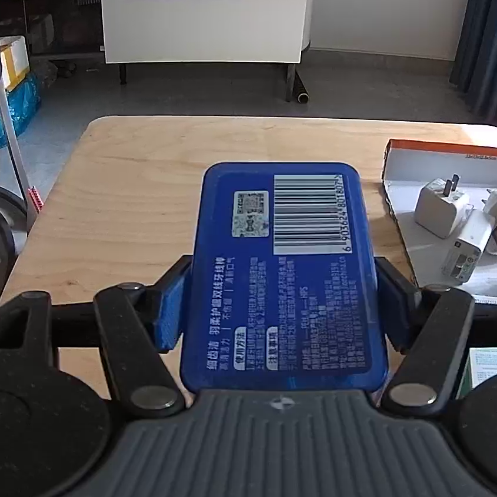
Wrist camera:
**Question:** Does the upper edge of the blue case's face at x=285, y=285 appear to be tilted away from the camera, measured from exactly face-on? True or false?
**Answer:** true

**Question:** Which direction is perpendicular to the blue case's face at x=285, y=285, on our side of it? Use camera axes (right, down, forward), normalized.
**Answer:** (-0.05, -0.55, -0.84)

